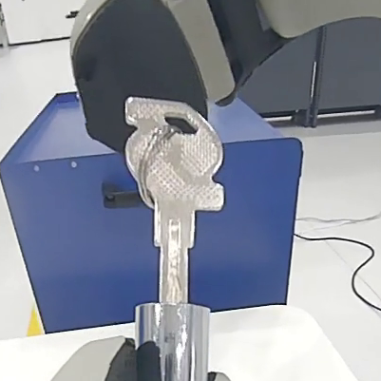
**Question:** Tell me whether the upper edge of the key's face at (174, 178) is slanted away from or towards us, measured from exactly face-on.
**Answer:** away from us

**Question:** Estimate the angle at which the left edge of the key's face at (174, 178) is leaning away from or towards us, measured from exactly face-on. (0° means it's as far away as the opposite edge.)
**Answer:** towards us by 3 degrees

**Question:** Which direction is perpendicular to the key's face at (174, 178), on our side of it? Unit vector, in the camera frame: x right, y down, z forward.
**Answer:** x=0.08, y=-0.49, z=-0.87

